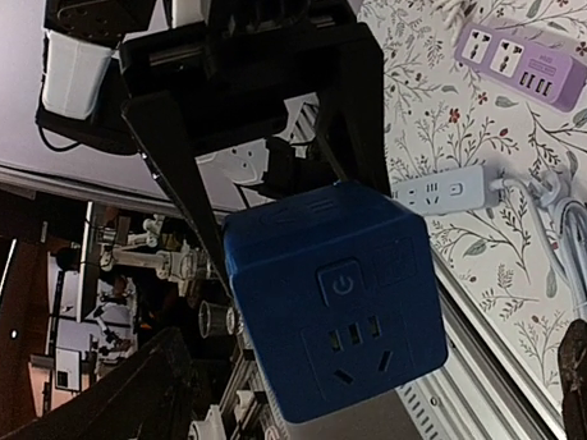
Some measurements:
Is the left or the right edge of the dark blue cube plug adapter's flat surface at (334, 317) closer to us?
the left edge
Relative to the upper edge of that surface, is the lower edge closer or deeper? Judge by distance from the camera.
deeper
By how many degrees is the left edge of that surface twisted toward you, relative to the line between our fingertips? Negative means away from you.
20
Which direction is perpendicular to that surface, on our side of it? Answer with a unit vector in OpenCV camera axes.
(0.17, 0.21, -0.96)
